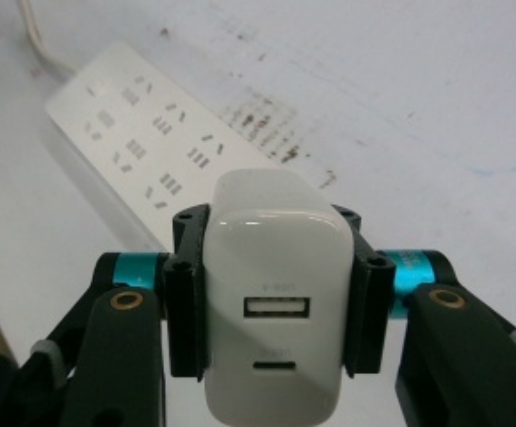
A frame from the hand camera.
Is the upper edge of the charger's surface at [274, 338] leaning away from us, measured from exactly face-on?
no
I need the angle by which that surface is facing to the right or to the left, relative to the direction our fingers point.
2° left
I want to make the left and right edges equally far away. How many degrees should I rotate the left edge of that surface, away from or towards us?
turn it 7° away from us
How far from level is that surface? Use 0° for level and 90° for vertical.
40°
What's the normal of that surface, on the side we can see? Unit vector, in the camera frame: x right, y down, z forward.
x=0.07, y=0.27, z=-0.96
